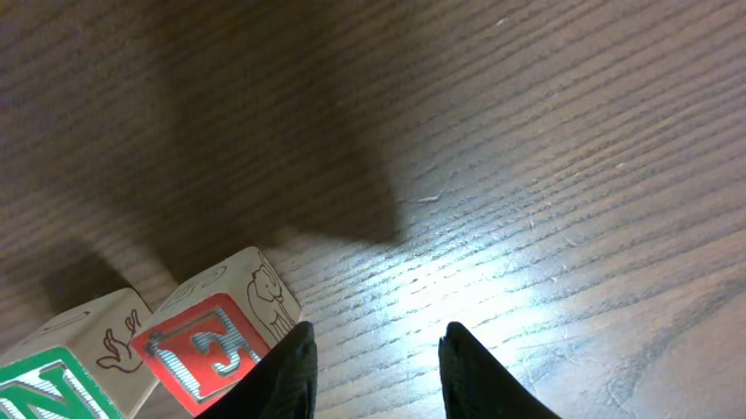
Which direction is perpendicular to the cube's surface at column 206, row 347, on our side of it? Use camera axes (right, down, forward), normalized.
(0.05, 0.25, -0.97)
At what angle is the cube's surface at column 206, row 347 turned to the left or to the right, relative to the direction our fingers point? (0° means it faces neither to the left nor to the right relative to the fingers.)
To the right by 4 deg.
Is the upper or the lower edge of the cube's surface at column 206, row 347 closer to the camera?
The upper edge.
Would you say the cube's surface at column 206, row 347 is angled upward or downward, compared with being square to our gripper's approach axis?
Upward.
